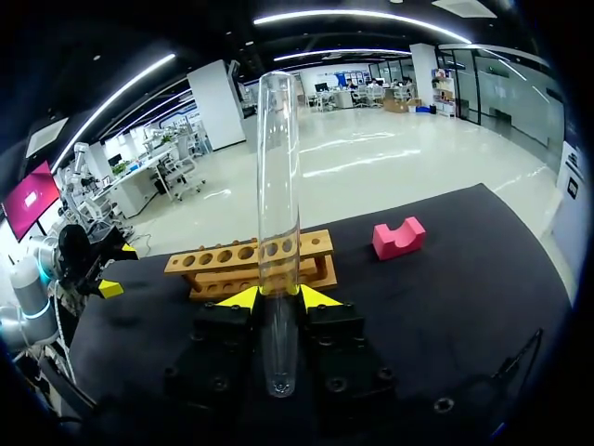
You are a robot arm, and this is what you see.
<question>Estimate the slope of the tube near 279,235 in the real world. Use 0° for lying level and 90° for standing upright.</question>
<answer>53°.</answer>
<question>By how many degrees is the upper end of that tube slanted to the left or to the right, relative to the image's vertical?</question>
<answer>0°.</answer>
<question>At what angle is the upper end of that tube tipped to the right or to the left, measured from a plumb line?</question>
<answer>To the right by 23°.</answer>
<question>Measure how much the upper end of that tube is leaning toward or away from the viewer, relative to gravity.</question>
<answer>Away from the viewer by 32°.</answer>
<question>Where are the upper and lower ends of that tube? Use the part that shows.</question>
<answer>279,71 and 282,397</answer>
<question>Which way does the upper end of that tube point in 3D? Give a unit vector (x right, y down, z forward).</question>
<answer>(0.00, -1.00, -0.06)</answer>
